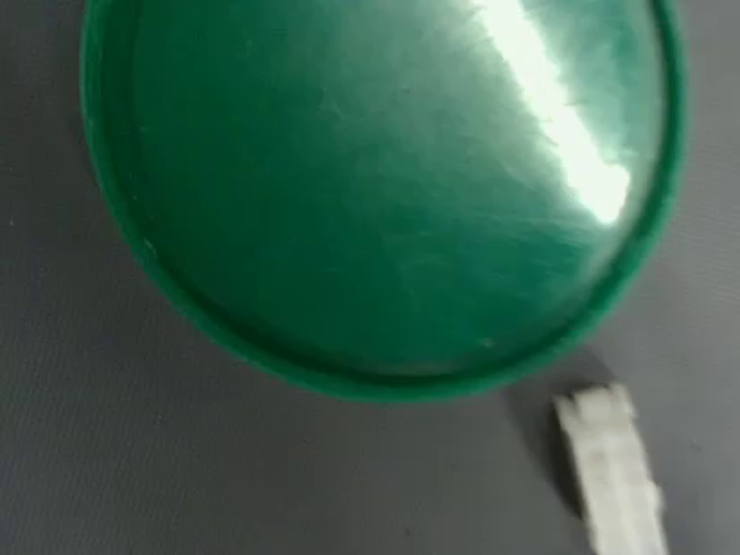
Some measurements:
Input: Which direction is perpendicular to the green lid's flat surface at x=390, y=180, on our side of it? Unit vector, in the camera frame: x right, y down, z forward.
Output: (-0.08, 0.16, -0.98)
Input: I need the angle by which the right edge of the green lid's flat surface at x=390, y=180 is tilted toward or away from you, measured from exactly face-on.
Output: 3 degrees toward
